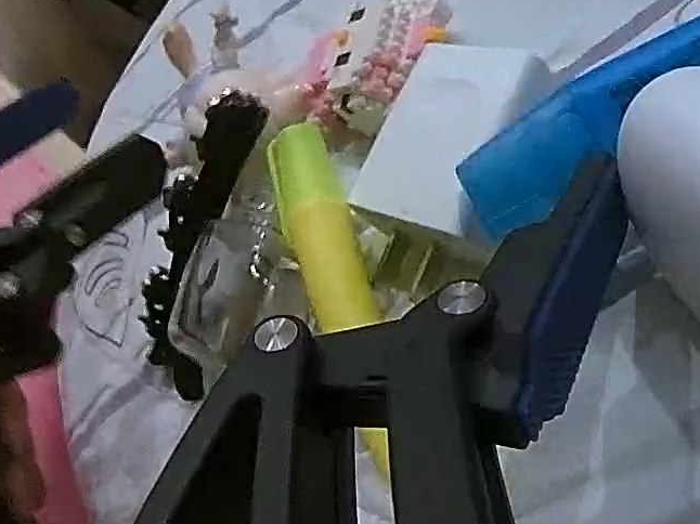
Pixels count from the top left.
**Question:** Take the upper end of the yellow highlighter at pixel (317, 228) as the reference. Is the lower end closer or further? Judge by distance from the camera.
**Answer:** Closer

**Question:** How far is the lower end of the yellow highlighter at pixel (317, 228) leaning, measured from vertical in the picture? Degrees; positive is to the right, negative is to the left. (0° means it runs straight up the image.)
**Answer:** 15

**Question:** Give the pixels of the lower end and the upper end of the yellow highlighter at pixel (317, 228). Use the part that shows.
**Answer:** (350, 330) and (293, 124)

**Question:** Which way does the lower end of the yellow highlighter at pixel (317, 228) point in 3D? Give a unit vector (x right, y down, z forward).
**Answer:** [0.24, 0.80, -0.55]

